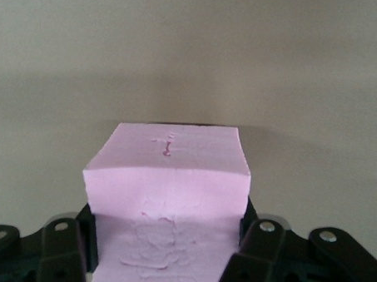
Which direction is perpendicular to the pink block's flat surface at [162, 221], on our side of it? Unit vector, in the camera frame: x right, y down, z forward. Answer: [-0.02, 0.29, -0.96]
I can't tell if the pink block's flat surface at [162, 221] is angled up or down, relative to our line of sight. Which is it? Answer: down
